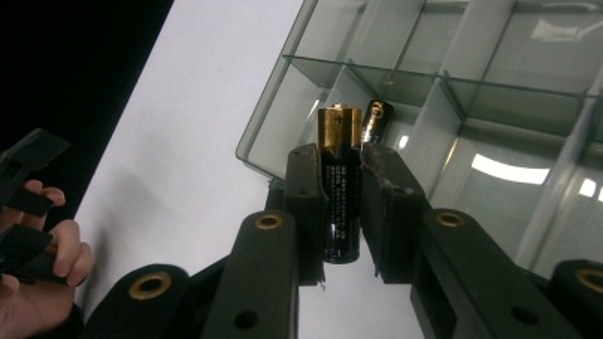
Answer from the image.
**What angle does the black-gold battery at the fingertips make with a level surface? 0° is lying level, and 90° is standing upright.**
27 degrees.

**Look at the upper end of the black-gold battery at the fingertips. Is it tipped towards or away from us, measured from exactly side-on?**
Towards us.

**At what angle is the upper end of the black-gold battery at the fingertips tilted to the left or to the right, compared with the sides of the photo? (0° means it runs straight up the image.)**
To the left by 3 degrees.

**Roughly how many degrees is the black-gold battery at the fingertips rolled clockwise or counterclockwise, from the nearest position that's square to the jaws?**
Counterclockwise by 4 degrees.

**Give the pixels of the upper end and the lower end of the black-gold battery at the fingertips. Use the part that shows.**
column 338, row 105 and column 345, row 263

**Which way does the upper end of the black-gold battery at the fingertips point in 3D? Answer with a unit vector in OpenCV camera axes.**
(-0.07, -0.98, -0.18)

